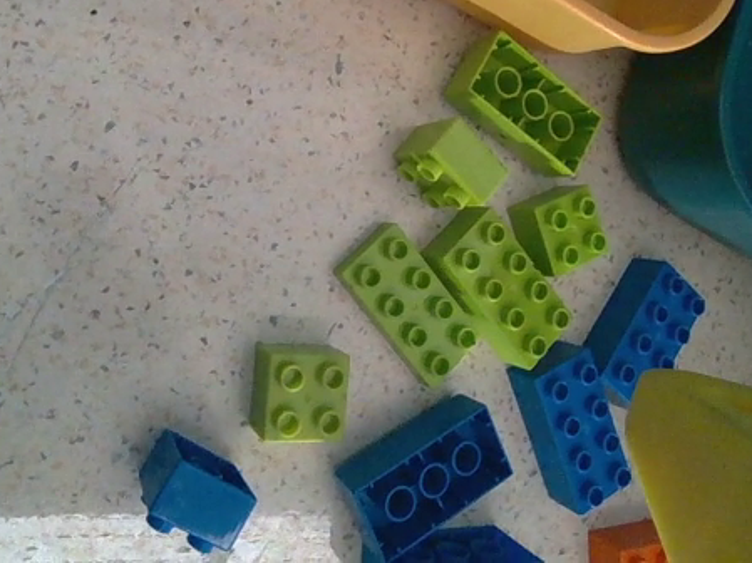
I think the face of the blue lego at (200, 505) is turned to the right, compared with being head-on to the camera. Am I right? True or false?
True

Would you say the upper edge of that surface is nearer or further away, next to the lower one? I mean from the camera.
Nearer

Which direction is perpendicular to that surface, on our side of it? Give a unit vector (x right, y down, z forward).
(0.44, 0.11, -0.89)

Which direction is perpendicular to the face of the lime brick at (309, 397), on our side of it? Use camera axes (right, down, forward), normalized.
(0.44, 0.04, -0.89)

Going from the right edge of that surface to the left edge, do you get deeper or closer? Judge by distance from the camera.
Closer

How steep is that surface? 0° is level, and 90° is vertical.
4 deg

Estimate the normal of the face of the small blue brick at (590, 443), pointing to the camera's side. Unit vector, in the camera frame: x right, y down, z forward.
(0.41, 0.07, -0.91)

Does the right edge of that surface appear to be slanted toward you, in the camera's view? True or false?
False

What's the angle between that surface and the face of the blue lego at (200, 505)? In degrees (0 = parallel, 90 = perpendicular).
3 deg

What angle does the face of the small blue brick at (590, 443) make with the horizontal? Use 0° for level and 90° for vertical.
3 deg

